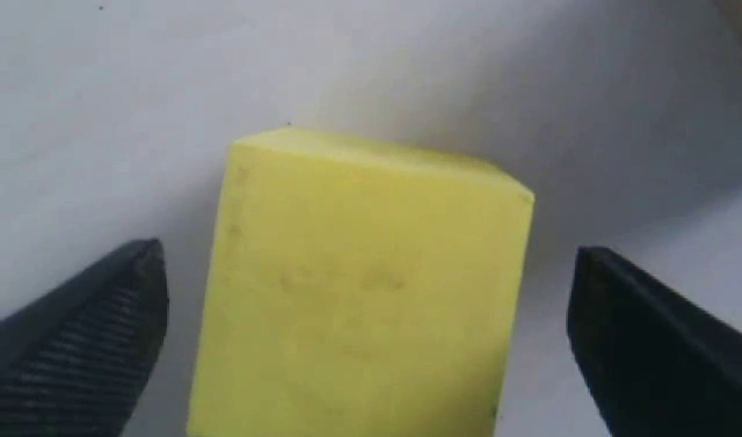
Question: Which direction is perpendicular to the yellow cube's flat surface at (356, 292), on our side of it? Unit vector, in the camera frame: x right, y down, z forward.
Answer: x=-0.04, y=0.18, z=-0.98

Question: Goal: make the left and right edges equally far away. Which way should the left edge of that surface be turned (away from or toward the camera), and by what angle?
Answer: turn it toward the camera by 4°

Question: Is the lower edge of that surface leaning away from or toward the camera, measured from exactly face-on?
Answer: away from the camera

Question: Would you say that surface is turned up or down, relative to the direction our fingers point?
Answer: up

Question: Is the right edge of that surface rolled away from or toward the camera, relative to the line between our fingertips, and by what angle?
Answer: toward the camera by 3°

